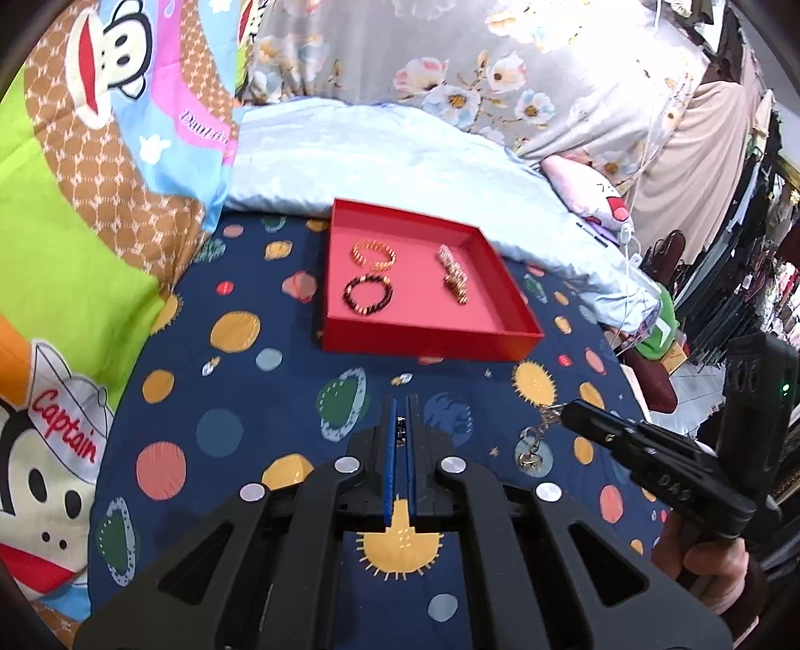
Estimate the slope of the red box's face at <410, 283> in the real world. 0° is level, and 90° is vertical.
2 deg
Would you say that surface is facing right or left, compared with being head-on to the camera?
right
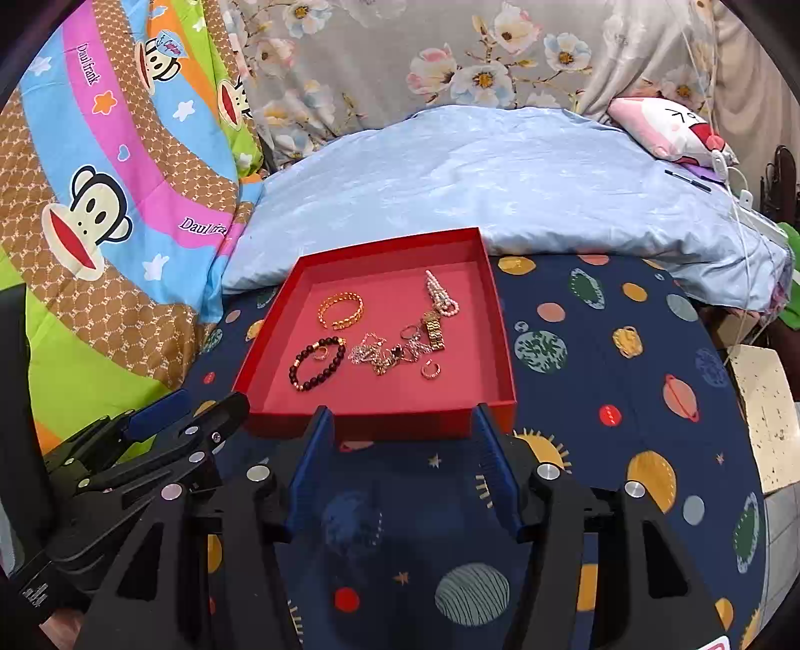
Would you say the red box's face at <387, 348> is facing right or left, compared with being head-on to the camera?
left
